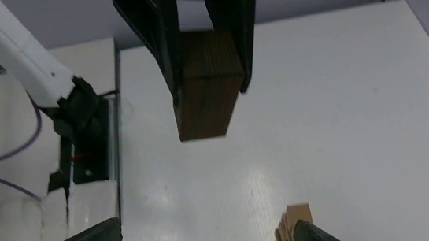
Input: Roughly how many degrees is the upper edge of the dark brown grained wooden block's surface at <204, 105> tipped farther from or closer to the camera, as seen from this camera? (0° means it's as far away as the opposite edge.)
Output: 55° closer
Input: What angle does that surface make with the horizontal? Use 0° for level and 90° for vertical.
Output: 83°
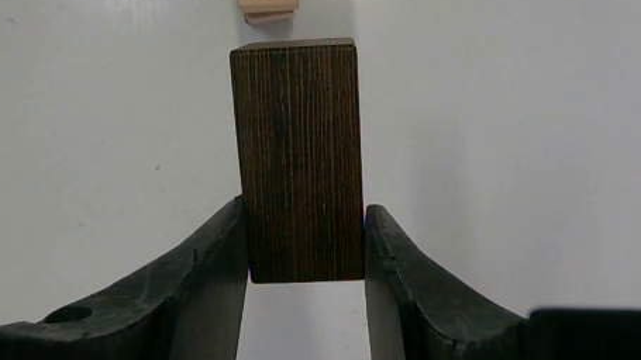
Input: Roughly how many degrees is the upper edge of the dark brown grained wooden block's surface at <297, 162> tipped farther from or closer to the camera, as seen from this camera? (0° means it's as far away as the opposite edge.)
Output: 15° closer
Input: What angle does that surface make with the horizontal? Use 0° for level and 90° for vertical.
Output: 5°
